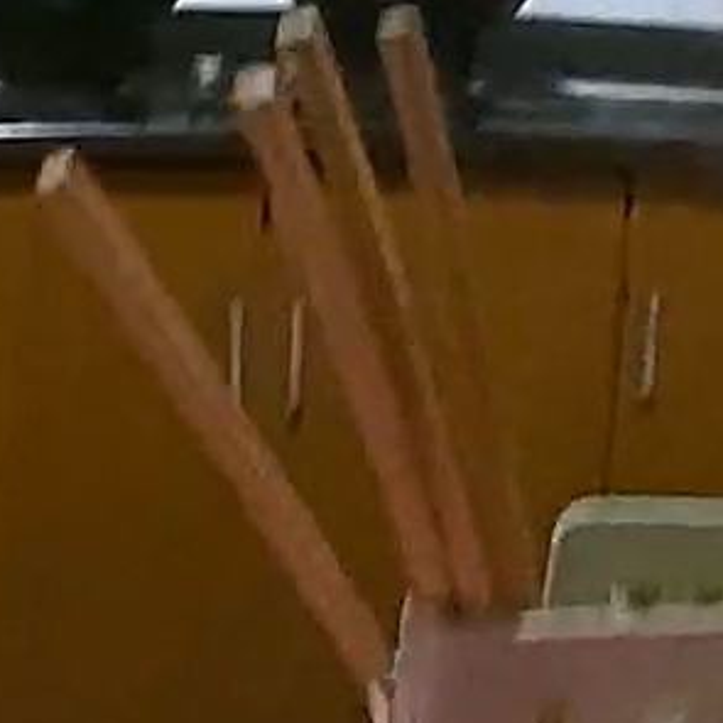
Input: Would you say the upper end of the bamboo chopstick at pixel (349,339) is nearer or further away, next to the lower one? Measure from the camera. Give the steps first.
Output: Ends: upper (246,71); lower (444,611)
Axis, lower to upper (right, down, forward): x=-0.29, y=-0.81, z=-0.52
Result: Nearer.
